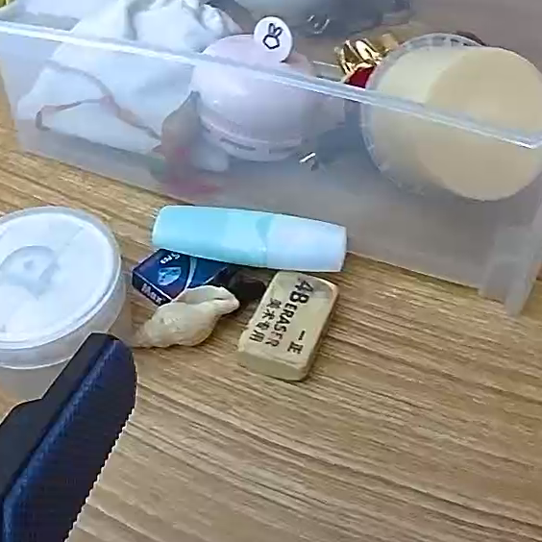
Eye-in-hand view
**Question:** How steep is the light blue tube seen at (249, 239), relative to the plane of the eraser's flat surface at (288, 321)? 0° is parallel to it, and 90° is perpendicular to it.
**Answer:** 0°

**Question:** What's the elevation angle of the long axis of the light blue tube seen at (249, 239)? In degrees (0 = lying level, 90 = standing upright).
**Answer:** 0°

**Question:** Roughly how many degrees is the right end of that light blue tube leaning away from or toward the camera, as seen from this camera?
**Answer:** 11° toward the camera

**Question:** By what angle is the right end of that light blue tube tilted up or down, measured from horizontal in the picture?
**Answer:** 8° down

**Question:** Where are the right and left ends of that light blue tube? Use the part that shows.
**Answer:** (347, 251) and (152, 225)

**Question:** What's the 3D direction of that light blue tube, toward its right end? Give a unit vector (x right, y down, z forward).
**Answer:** x=0.98, y=0.13, z=-0.15

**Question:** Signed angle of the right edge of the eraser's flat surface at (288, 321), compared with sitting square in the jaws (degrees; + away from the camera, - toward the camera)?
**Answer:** 4

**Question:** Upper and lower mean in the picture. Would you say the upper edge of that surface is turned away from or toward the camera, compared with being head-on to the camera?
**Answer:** away from the camera

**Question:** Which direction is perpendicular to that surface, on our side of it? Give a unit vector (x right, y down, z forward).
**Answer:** x=-0.02, y=-0.69, z=-0.72

